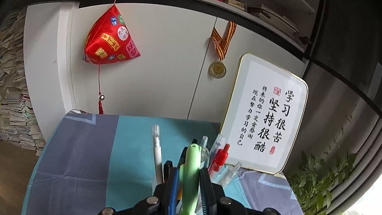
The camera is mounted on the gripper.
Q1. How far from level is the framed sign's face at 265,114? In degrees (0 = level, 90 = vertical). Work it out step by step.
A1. Normal (right, down, forward): (-0.01, 0.06, -1.00)
Up: (0.24, -0.84, -0.48)
Result: 65 degrees

